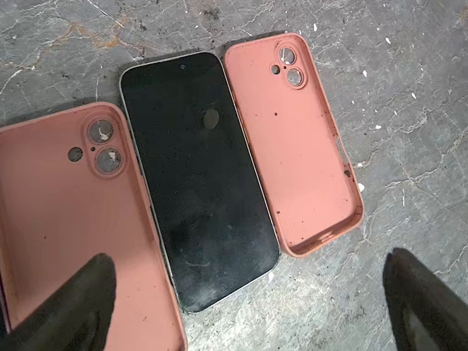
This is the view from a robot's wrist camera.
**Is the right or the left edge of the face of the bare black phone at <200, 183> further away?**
Right

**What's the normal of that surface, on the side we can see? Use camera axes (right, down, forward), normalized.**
[0.30, -0.04, -0.95]

